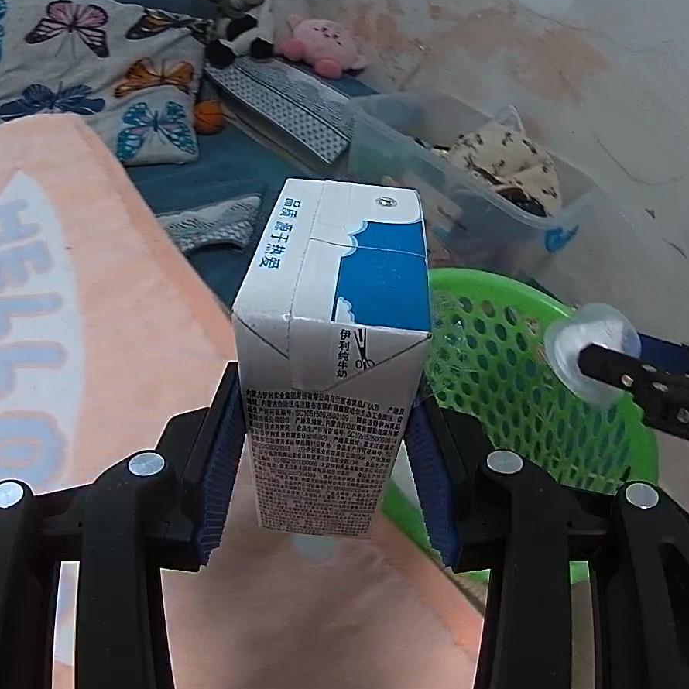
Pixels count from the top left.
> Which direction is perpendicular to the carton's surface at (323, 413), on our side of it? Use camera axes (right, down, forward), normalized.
(-0.09, 0.67, -0.74)
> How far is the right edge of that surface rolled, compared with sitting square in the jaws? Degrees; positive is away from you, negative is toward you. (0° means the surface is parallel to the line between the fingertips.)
-8
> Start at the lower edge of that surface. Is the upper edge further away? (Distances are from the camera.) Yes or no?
No.
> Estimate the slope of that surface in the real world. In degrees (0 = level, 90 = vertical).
85 degrees.
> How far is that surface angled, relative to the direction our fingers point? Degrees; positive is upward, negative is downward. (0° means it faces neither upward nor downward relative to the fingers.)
-17
